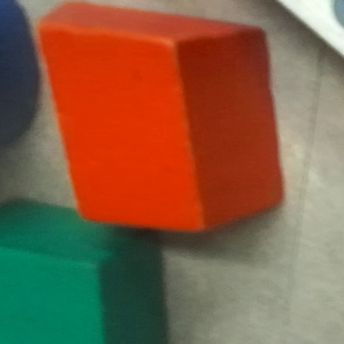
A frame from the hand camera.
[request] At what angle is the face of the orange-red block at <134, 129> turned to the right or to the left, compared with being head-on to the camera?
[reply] 24° left
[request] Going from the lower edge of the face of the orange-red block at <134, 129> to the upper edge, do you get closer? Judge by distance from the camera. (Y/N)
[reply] Y
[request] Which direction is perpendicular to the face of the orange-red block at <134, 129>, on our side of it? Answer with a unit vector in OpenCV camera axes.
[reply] [-0.37, 0.28, -0.89]
